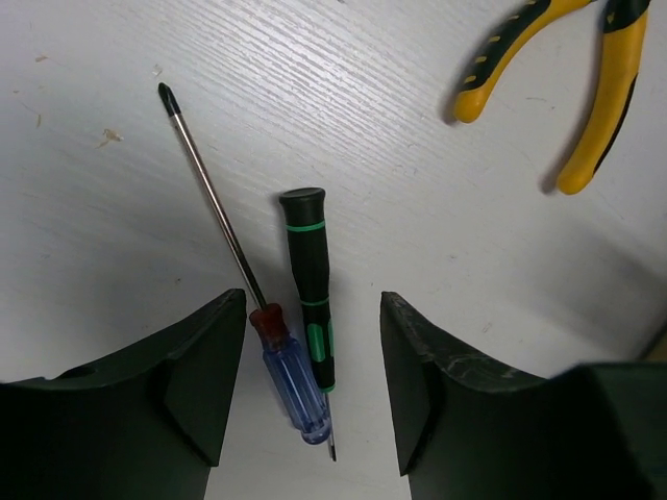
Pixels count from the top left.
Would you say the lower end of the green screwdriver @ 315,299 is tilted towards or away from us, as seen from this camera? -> away
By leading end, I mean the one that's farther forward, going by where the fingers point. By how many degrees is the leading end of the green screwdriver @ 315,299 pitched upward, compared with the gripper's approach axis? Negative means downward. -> 61
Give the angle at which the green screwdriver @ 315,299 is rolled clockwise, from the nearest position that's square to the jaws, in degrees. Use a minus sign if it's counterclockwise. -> -6
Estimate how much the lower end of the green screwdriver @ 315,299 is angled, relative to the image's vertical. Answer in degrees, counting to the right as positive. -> 7
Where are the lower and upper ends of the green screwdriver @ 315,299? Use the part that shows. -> 329,416 and 301,188
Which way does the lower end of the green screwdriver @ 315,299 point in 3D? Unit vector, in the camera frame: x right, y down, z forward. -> [0.09, 0.93, 0.36]
